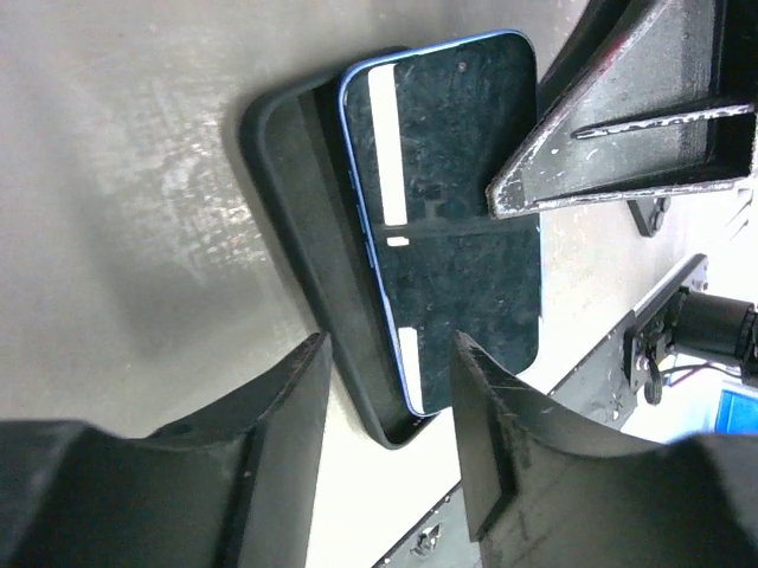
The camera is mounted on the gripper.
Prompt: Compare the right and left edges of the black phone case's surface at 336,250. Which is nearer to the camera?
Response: Left

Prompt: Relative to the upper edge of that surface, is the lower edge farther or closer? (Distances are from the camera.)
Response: Farther

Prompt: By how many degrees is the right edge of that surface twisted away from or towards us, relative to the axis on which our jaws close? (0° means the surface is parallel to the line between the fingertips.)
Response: 43 degrees away

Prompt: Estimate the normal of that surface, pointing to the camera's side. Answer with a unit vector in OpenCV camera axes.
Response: [0.66, 0.18, -0.73]

